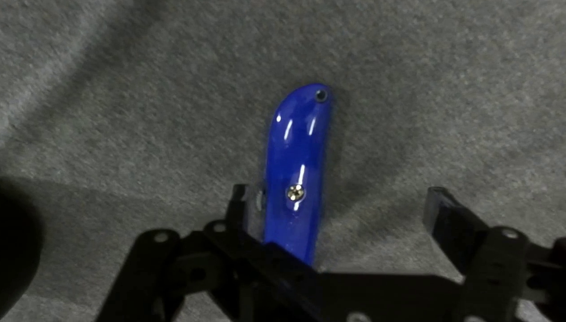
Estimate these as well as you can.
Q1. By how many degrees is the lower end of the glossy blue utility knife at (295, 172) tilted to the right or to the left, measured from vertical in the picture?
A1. left by 4°

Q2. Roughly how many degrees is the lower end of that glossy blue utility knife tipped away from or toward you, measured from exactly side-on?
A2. away by 20°

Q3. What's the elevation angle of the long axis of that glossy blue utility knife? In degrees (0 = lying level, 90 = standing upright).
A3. 3°

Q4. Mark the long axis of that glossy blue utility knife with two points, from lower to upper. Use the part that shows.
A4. (289, 262) and (301, 82)

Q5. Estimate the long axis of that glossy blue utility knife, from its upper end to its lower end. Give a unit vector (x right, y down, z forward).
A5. (-0.05, 0.96, 0.29)

